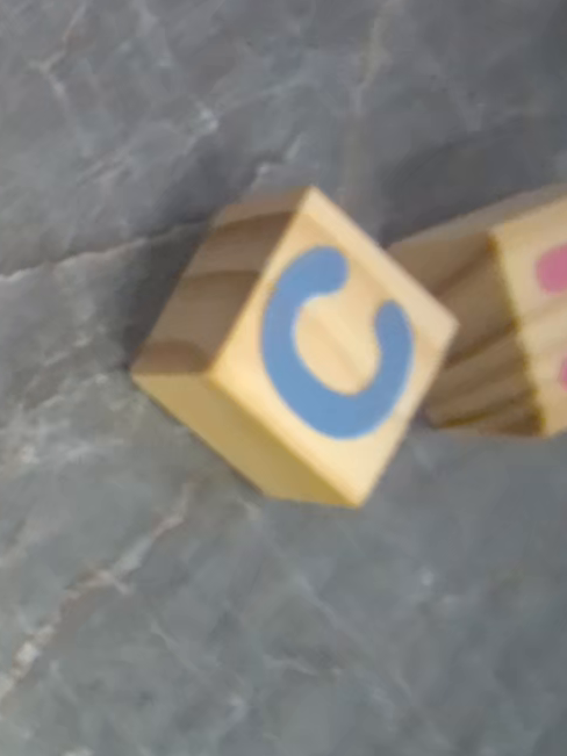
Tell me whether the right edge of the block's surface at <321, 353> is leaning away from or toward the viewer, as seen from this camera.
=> Away from the viewer
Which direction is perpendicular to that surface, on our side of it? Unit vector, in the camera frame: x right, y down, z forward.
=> x=0.77, y=0.00, z=-0.64
